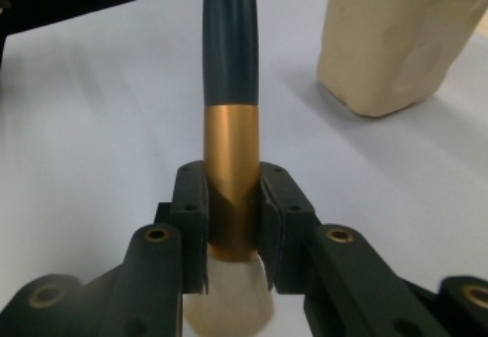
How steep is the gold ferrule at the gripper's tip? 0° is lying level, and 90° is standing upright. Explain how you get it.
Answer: Ends: upper (231, 105); lower (234, 260)
Axis, lower to upper (right, down, forward): [-0.01, -0.97, -0.25]
Up: [-0.03, -0.61, -0.79]
Result: 52 degrees.
